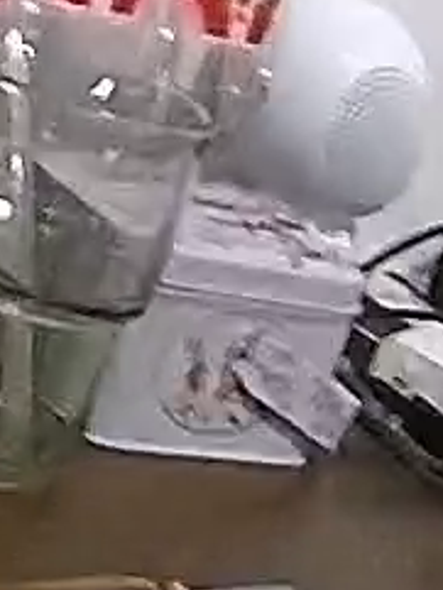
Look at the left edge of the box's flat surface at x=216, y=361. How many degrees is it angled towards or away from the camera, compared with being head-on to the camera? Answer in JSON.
{"direction": "towards", "degrees": 37}

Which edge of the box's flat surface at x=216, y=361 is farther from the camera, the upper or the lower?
Lower.

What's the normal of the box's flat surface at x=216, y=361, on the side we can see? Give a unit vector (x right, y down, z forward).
x=0.57, y=0.34, z=-0.75

